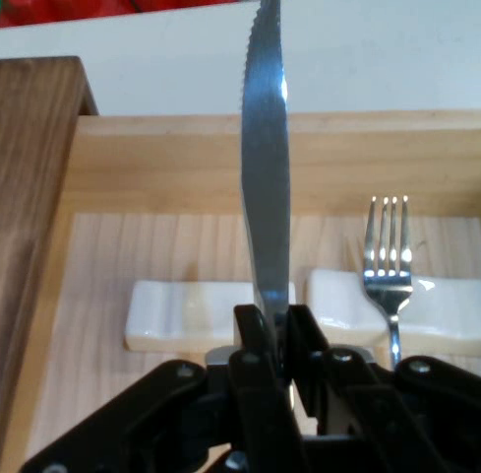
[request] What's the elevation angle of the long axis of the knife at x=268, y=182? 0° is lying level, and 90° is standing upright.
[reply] 41 deg
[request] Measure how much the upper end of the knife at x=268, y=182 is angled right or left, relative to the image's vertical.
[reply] 2 deg left
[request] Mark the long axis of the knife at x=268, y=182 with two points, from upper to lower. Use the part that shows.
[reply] x=262, y=0 and x=274, y=354
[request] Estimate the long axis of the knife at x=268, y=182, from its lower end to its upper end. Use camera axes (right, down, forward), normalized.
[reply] (-0.04, -0.98, -0.17)
